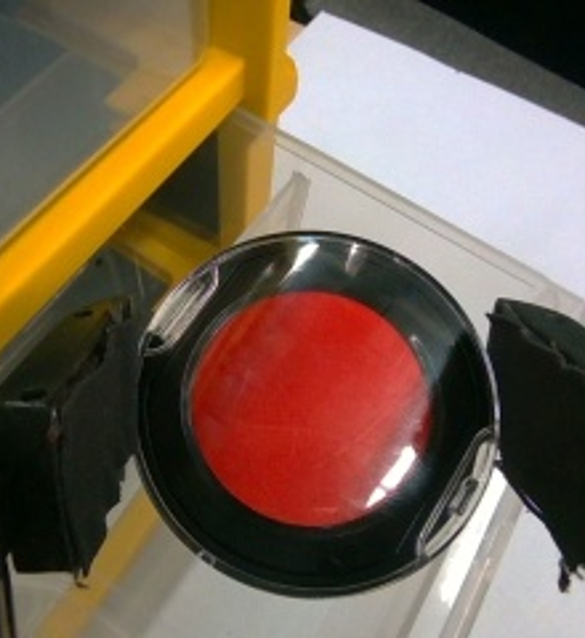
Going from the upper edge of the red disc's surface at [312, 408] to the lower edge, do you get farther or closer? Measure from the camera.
closer
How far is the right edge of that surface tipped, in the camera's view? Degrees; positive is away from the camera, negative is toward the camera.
6
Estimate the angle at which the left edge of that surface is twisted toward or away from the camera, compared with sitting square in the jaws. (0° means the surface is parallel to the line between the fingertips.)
toward by 1°
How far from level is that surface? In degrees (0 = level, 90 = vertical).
9°
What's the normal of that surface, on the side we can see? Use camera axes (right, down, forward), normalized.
[0.07, -0.32, -0.95]
